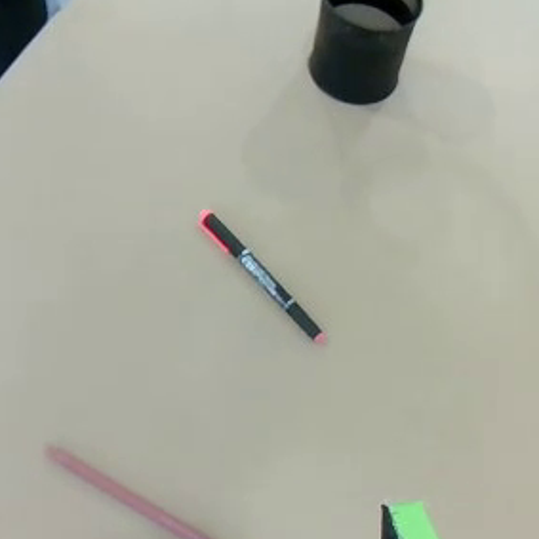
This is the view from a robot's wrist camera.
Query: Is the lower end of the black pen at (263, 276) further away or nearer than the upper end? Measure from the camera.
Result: nearer
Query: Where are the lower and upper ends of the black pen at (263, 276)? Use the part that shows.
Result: (323, 341) and (201, 213)
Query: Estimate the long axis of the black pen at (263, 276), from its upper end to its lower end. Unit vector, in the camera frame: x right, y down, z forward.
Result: (0.67, 0.70, -0.24)
